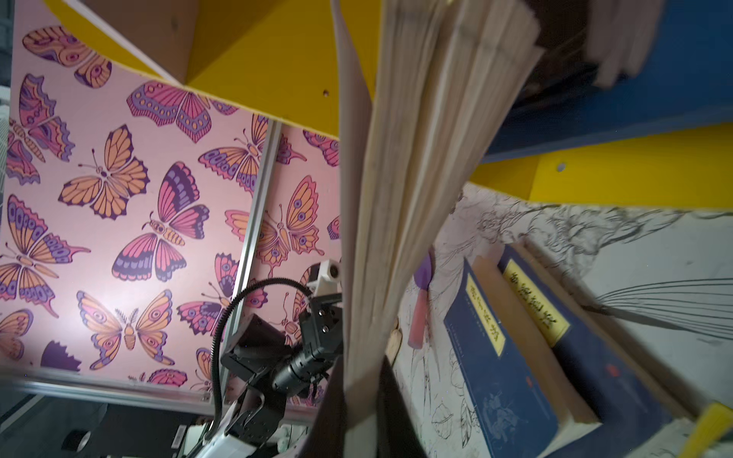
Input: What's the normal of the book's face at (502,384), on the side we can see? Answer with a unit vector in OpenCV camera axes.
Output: (-0.99, -0.05, -0.10)
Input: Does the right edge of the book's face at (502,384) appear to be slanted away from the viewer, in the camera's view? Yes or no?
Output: no
